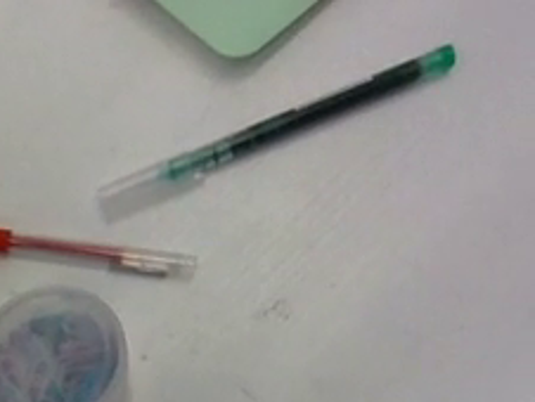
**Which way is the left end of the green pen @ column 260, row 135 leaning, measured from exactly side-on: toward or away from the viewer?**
toward

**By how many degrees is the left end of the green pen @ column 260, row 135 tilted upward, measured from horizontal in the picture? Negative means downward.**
-22

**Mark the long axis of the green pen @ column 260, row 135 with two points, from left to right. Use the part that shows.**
column 99, row 200 and column 456, row 55

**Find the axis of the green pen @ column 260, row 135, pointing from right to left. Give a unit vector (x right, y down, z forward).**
[-0.94, 0.30, -0.16]

